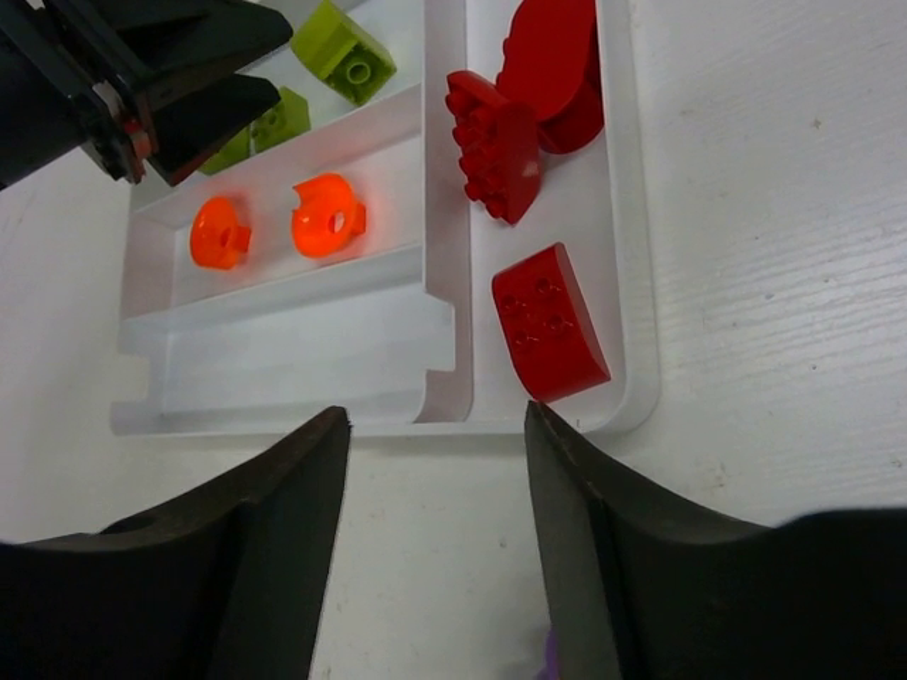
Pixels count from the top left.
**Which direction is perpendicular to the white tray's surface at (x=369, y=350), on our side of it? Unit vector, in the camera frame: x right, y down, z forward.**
(-0.54, -0.14, -0.83)

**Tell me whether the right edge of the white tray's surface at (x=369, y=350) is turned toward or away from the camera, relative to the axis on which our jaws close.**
toward the camera

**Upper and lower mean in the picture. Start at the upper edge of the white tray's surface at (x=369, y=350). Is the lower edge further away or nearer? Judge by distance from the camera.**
nearer

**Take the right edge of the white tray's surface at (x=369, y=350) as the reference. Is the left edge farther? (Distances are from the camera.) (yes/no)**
yes

